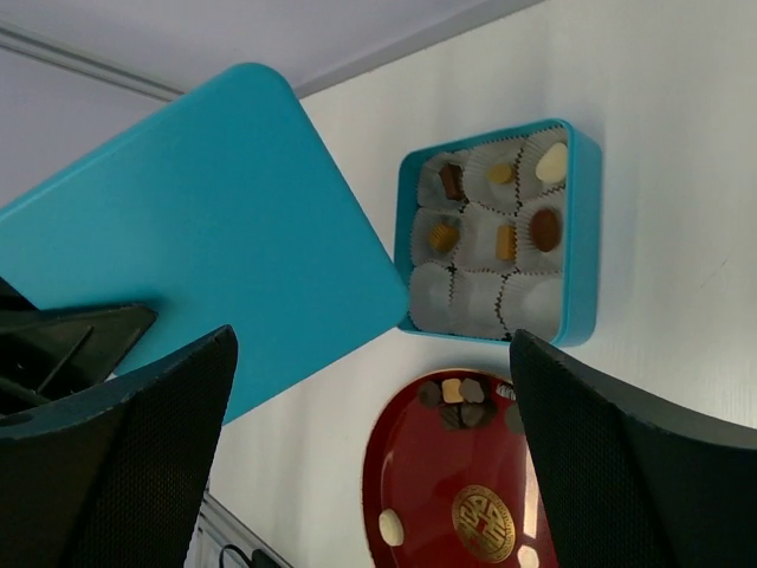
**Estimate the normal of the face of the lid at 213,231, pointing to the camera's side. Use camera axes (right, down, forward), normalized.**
x=0.23, y=0.40, z=-0.89

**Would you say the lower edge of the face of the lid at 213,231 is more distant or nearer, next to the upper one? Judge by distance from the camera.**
more distant

